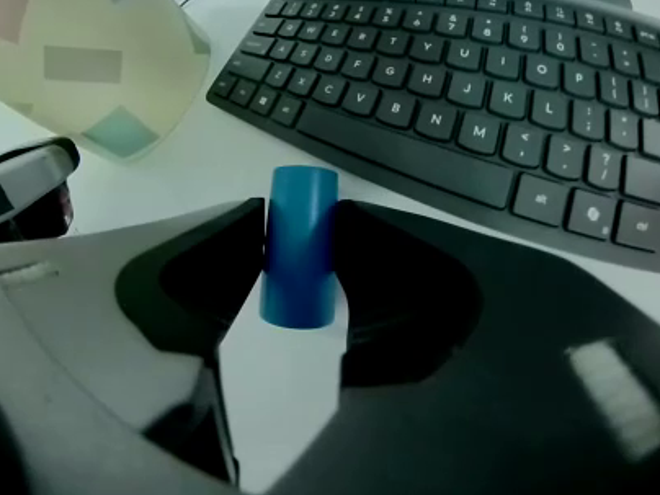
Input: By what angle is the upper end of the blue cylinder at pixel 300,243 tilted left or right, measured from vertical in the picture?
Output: 2° right
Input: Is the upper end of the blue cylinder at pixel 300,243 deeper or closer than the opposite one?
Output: closer
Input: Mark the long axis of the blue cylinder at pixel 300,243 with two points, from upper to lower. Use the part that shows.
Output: 302,165 and 297,329
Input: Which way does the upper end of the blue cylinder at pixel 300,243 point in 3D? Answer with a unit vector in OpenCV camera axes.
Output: x=0.02, y=-0.97, z=-0.24
